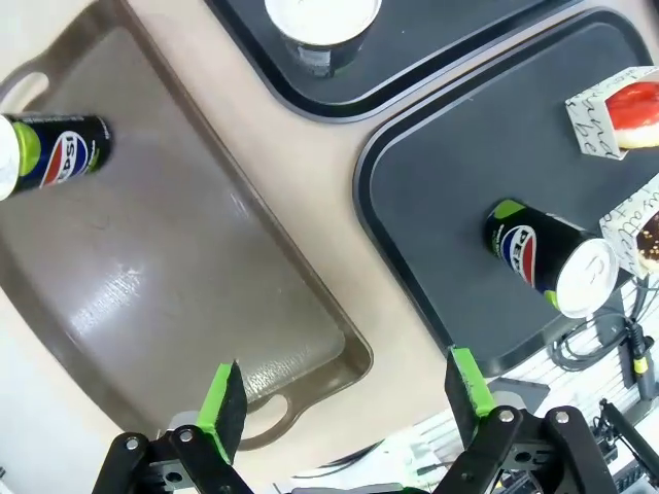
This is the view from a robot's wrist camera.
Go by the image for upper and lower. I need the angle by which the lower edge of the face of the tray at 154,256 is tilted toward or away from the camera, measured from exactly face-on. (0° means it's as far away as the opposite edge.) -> 22 degrees away.
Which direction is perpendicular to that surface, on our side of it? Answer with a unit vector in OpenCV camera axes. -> [0.02, 0.32, -0.95]
